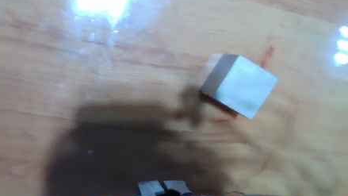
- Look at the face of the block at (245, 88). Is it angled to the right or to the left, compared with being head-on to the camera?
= right
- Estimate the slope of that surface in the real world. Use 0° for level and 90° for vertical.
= 2°
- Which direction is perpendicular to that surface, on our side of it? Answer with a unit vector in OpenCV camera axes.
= x=0.19, y=0.15, z=-0.97
